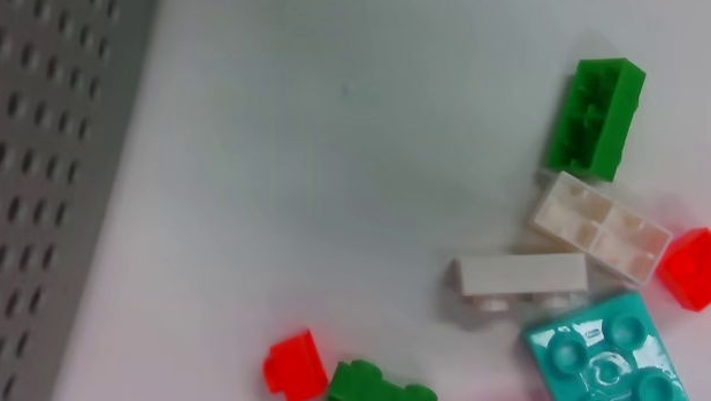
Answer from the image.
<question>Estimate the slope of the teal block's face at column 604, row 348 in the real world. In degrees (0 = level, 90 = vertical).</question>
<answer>5 degrees</answer>
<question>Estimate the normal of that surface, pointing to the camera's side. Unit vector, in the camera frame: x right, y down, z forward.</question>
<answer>[-0.06, -0.12, -0.99]</answer>
